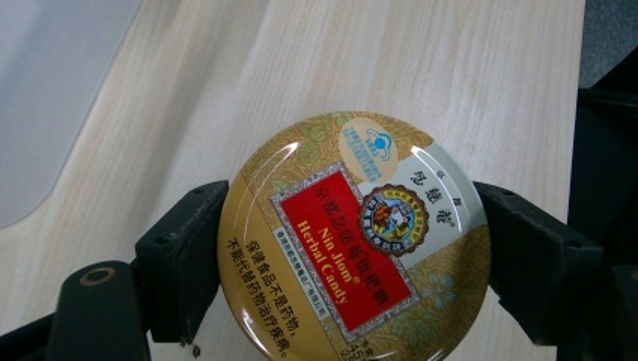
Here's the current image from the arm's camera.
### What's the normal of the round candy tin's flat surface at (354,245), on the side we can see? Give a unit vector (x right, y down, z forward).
x=-0.01, y=-0.11, z=-0.99

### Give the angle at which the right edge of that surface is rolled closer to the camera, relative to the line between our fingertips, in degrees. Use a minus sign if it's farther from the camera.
0

